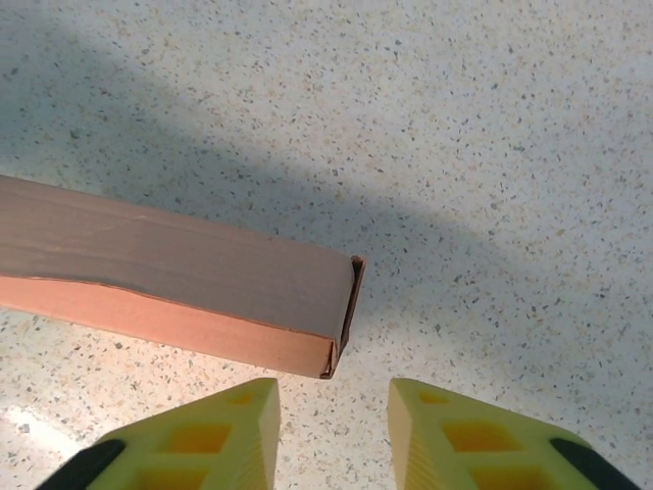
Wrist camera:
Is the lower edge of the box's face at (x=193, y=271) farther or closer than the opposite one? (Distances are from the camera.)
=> closer
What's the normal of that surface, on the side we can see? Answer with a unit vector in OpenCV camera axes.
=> (0.09, -0.42, -0.90)
